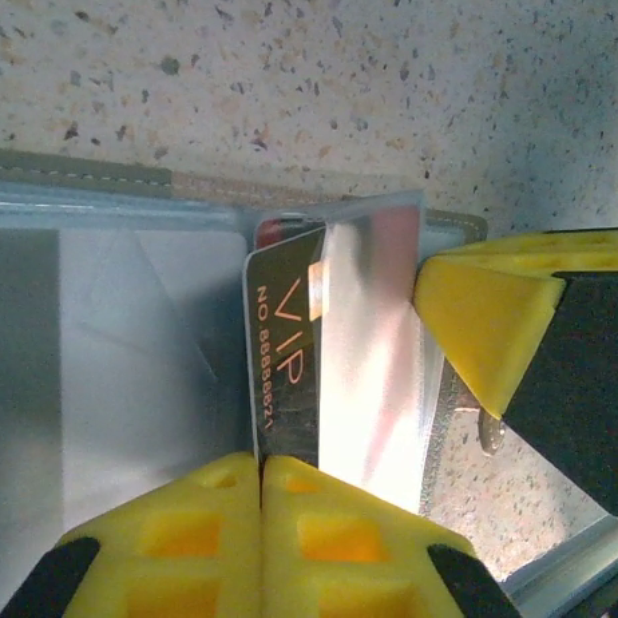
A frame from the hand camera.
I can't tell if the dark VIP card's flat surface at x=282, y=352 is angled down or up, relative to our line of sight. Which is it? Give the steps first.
Normal (right, down, forward): x=0.66, y=0.12, z=-0.74
Result: Down.
